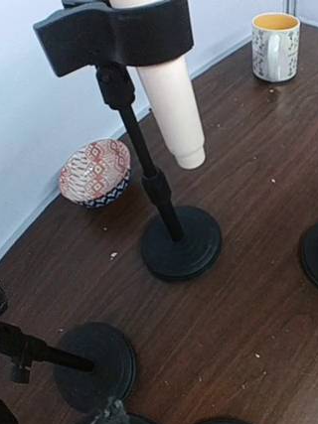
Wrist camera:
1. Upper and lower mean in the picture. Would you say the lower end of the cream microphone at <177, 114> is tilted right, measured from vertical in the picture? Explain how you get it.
Ends: lower <194, 168>; upper <159, 60>
Result: yes
